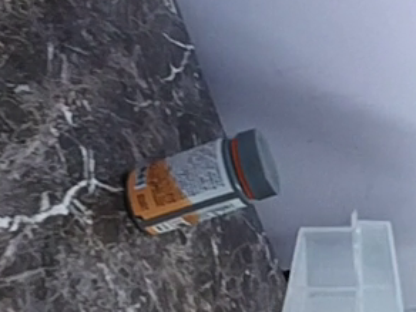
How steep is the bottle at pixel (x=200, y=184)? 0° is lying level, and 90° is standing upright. 88°
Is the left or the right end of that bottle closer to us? right
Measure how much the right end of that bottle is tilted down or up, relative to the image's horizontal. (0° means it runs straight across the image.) 20° up
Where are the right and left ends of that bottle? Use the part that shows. (x=272, y=158) and (x=128, y=211)
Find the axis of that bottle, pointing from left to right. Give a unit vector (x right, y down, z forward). (0.90, -0.34, -0.28)
